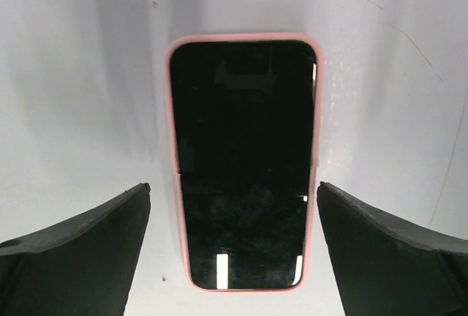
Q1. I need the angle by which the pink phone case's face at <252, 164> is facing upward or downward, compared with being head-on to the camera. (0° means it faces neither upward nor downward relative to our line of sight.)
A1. down by 21 degrees

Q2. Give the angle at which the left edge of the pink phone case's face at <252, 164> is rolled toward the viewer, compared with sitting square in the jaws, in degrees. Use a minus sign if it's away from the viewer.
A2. -1

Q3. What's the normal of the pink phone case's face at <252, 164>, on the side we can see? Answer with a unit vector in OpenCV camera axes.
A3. x=-0.03, y=0.34, z=-0.94

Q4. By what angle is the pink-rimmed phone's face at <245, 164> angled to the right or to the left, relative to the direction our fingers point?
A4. left by 1 degree

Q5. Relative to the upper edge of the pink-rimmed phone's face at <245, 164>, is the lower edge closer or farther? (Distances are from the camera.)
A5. farther

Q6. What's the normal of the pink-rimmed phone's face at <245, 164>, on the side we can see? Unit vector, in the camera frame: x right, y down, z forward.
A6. x=-0.03, y=0.34, z=-0.94

